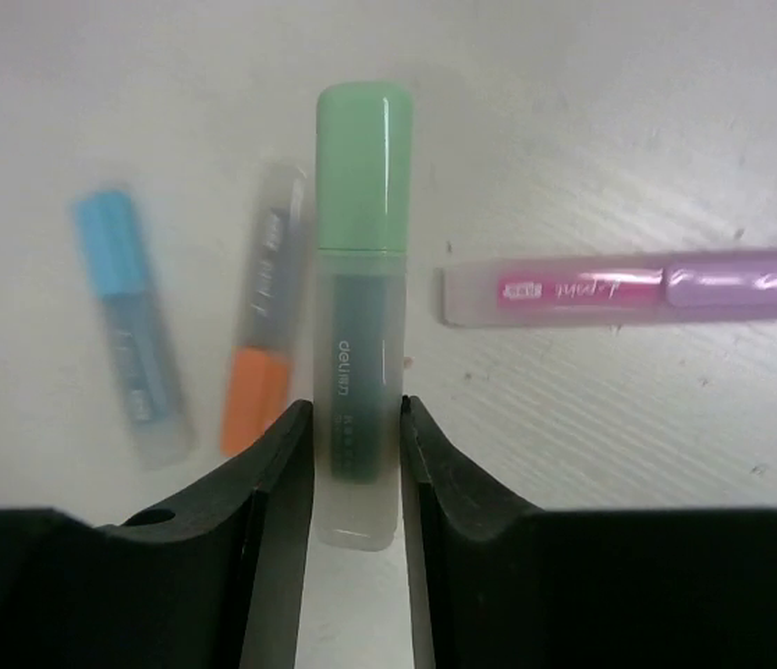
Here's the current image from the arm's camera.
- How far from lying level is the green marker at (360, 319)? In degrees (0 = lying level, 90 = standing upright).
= 5 degrees.
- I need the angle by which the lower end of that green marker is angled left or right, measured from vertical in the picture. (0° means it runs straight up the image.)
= 0 degrees.
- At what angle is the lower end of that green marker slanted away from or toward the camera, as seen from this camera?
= 4 degrees away from the camera.
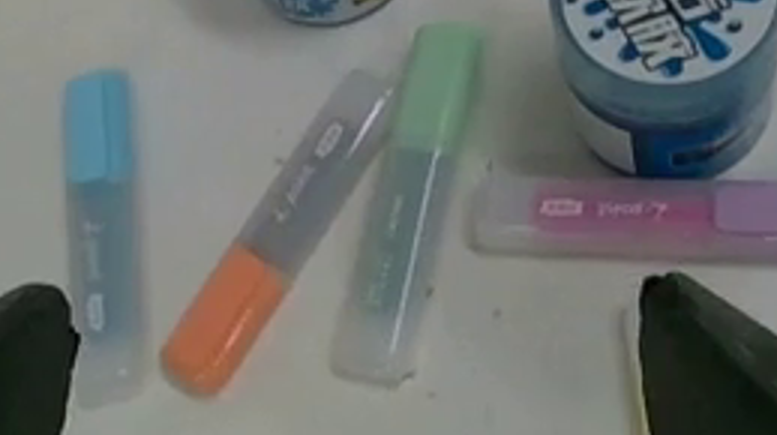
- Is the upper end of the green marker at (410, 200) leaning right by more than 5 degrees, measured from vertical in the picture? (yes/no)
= Yes.
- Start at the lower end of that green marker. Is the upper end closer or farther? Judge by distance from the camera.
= Farther.
